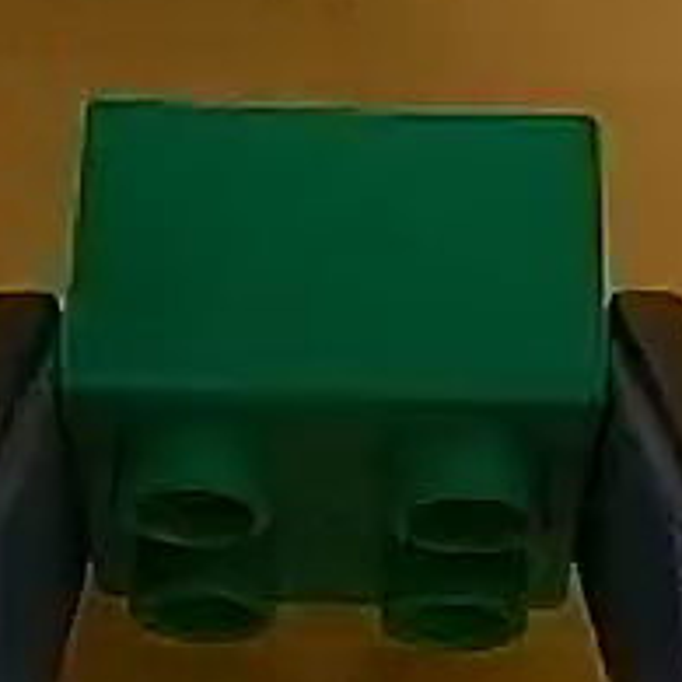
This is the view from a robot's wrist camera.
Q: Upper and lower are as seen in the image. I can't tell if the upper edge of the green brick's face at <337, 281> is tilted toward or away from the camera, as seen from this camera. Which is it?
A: away
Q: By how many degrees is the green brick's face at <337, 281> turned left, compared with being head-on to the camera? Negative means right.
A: -2
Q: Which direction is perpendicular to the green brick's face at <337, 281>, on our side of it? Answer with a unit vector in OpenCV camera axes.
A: [0.03, -0.55, -0.84]
